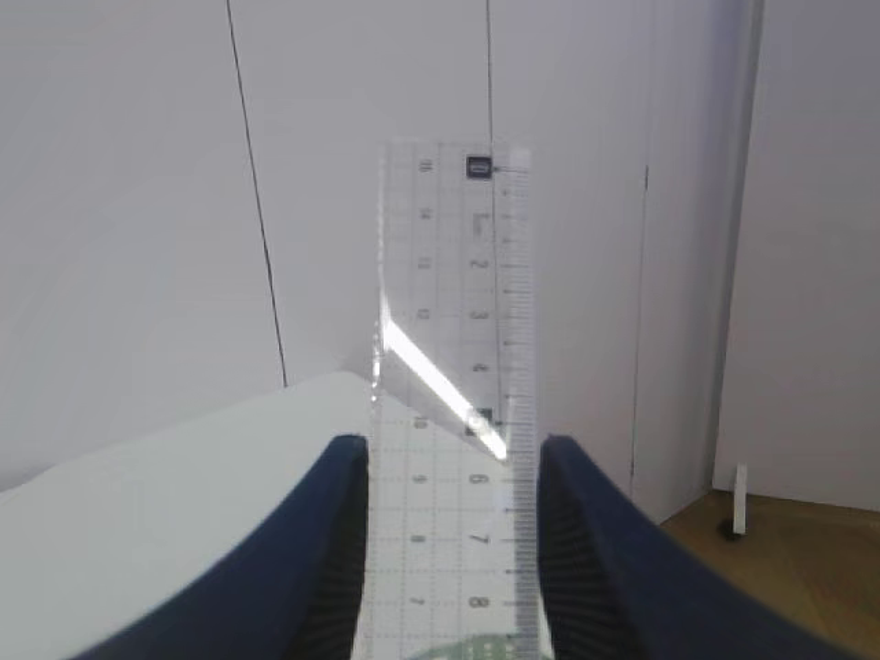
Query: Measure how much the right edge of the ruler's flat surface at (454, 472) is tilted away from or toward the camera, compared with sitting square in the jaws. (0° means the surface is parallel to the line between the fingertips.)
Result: 3 deg away
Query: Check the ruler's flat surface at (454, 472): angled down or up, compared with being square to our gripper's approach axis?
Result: Up
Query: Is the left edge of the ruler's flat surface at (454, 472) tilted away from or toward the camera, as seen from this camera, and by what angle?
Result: 4 deg toward
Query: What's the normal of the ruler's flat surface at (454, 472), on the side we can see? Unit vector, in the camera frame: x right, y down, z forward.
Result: [0.05, -0.25, -0.97]
